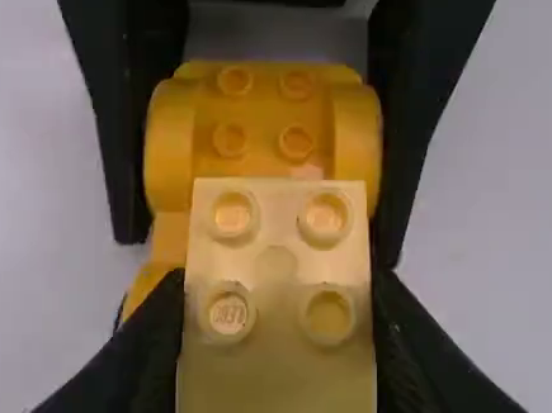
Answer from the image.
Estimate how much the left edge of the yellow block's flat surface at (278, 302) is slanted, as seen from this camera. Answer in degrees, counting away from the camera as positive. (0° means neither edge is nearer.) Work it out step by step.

Normal (right, down, forward): x=-0.03, y=-0.21, z=-0.98
Result: 1

